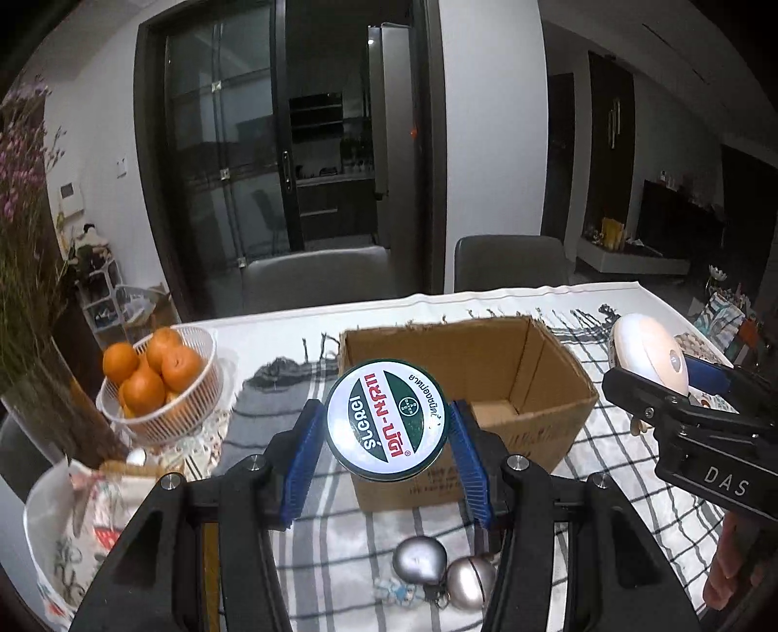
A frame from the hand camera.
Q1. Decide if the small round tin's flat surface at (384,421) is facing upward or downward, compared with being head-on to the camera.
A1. Up.

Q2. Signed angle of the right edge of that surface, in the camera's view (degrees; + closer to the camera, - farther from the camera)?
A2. 2

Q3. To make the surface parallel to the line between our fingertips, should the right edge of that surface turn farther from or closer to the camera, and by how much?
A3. Turn it farther from the camera by 3°.

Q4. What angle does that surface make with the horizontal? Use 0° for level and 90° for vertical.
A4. 25°.

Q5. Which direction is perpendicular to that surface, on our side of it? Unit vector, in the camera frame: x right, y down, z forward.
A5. x=-0.03, y=-0.54, z=-0.84

